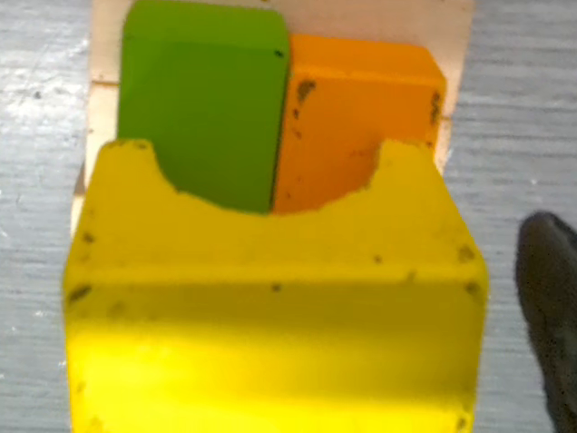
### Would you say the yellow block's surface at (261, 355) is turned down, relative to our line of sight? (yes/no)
yes

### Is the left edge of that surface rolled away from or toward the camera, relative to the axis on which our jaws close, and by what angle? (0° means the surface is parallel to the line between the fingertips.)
0 deg

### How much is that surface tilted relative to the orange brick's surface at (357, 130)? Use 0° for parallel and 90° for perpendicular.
4 deg

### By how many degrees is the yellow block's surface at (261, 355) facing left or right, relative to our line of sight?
right by 4 deg

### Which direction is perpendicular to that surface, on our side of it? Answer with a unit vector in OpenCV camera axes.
[0.09, 0.57, -0.82]

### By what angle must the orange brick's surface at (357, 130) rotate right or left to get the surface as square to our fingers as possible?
0 deg

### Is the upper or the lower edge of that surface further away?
lower

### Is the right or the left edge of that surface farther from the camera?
right

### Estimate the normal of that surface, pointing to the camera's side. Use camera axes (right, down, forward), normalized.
[0.09, 0.62, -0.78]

